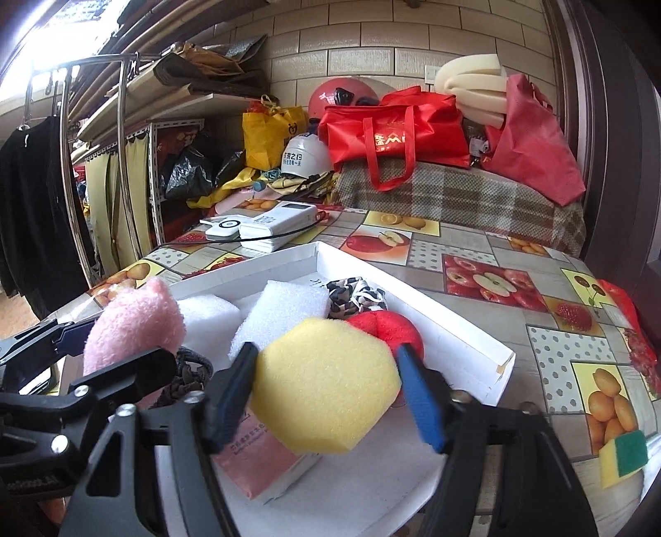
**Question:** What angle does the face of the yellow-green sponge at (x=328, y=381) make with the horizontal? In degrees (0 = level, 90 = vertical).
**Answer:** 19°

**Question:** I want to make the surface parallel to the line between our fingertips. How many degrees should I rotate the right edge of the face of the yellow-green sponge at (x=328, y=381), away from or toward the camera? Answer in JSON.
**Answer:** {"turn": "toward", "degrees": 2}

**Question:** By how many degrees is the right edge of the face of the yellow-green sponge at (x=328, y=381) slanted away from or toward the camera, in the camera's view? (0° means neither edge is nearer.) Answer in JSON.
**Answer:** {"direction": "away", "degrees": 3}

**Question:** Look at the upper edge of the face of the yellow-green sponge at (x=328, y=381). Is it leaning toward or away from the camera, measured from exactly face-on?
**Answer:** away

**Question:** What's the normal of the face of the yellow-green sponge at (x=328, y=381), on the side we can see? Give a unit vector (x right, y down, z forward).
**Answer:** x=0.05, y=-0.68, z=-0.73

